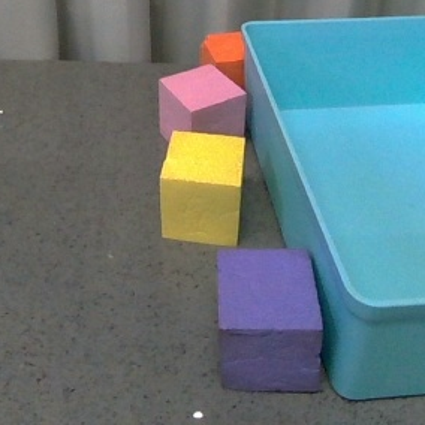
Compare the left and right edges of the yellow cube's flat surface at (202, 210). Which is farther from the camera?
left
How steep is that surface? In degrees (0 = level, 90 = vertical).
89 degrees
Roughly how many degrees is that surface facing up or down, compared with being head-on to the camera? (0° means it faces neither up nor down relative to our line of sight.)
44 degrees down
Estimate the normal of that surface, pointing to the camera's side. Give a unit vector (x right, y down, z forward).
x=-0.12, y=0.70, z=-0.71
